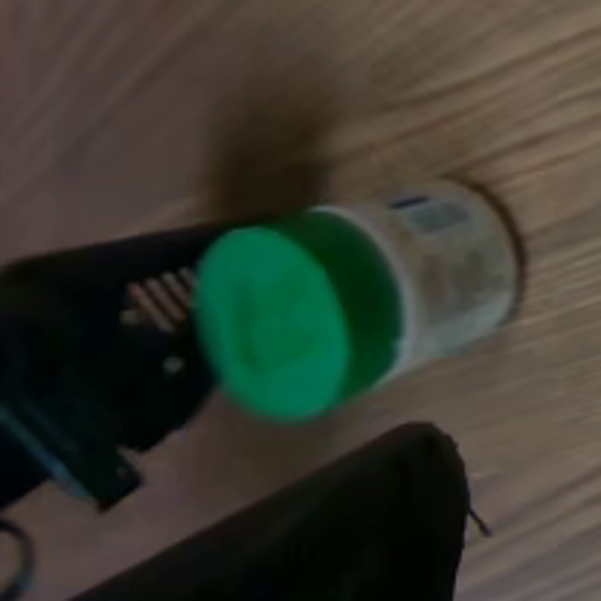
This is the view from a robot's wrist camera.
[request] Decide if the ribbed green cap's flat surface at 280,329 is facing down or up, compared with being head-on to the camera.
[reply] Down.
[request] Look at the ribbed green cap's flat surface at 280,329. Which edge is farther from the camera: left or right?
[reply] Left.
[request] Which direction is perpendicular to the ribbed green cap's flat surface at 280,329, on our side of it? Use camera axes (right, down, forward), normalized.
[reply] [-0.71, 0.25, -0.66]
